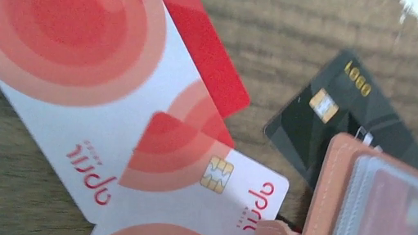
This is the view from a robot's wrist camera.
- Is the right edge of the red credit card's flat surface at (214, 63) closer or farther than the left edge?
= farther
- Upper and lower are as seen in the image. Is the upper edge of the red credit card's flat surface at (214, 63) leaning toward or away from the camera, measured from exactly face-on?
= away
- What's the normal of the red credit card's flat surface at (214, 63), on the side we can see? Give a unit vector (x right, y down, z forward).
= x=0.21, y=-0.20, z=-0.96
